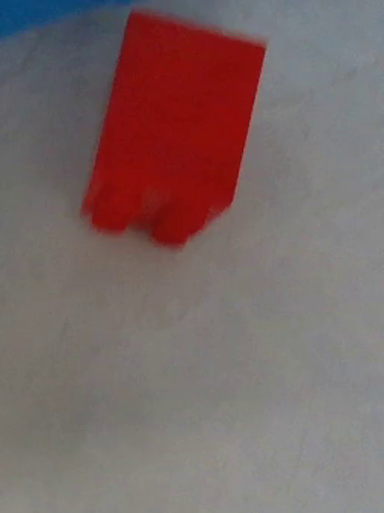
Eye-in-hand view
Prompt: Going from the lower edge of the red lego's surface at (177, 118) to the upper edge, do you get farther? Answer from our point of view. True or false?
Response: true

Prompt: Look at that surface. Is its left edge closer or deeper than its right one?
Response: closer

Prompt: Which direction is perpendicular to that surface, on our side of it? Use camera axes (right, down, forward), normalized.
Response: [0.25, -0.18, -0.95]

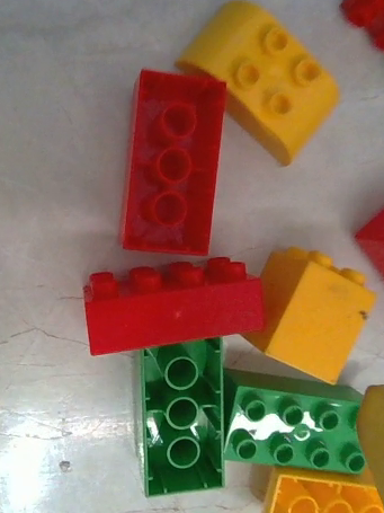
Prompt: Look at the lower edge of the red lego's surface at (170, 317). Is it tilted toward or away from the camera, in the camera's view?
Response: away from the camera

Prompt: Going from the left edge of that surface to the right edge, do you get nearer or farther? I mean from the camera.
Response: farther

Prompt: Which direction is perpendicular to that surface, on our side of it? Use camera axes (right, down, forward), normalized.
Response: [0.26, 0.11, -0.96]

